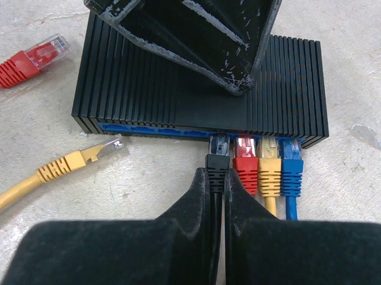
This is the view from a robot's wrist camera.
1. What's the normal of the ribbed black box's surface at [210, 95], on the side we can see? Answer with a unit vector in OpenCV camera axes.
[0.08, -0.25, -0.97]
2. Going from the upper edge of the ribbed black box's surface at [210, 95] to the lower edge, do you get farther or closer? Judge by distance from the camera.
Closer.
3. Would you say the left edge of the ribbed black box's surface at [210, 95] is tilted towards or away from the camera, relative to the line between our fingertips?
Towards the camera.
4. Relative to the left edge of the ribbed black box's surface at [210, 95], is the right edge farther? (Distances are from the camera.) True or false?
True.
